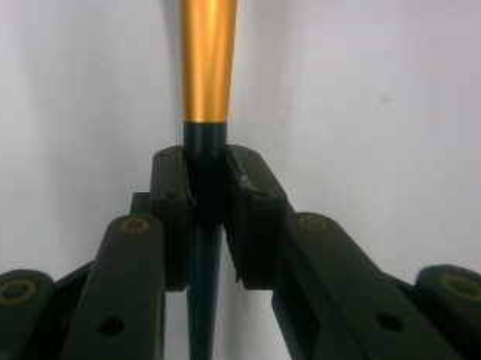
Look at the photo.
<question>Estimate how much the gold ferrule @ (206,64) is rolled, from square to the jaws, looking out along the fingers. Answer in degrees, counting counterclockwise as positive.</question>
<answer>0</answer>
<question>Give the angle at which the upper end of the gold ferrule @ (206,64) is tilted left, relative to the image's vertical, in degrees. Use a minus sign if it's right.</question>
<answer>-2</answer>
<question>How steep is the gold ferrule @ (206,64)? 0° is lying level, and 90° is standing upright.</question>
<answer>12°</answer>
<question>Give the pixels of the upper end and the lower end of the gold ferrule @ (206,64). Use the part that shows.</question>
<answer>(208,0) and (204,122)</answer>
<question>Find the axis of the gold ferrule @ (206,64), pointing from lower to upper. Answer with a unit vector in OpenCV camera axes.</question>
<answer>[0.07, -0.94, -0.34]</answer>
